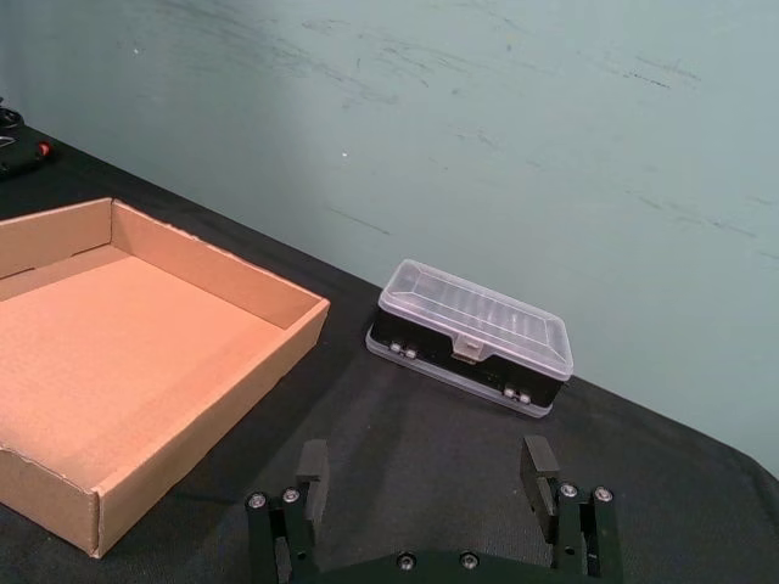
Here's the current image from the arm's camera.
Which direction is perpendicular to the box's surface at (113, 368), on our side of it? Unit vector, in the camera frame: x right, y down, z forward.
x=0.31, y=-0.84, z=-0.45

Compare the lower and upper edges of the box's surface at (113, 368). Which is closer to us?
The lower edge

